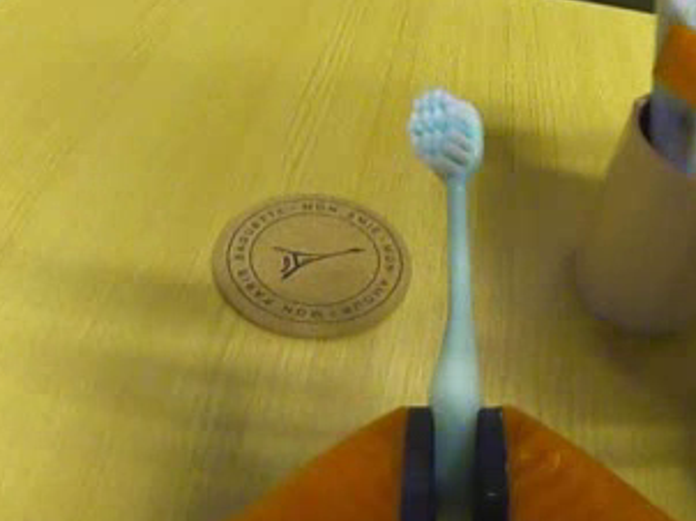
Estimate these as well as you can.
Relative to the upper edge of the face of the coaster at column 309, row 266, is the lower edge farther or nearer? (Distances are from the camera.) nearer
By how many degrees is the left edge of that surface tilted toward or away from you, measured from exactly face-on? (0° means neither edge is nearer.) toward by 3 degrees
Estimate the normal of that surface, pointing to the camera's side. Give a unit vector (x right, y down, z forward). x=0.07, y=-0.63, z=-0.77
